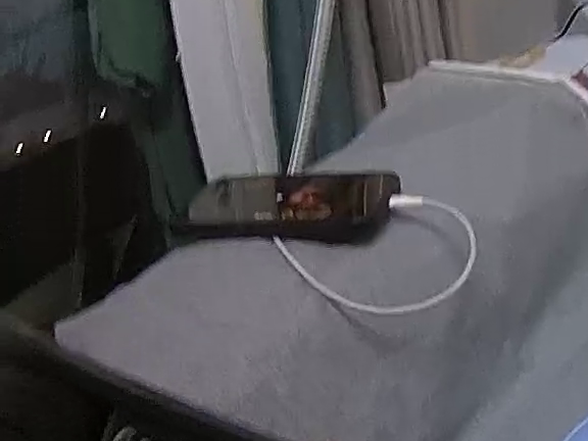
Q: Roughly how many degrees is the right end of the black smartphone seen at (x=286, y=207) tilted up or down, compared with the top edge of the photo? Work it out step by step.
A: Ends: right (x=399, y=207); left (x=175, y=210)
Result: Up by 1°
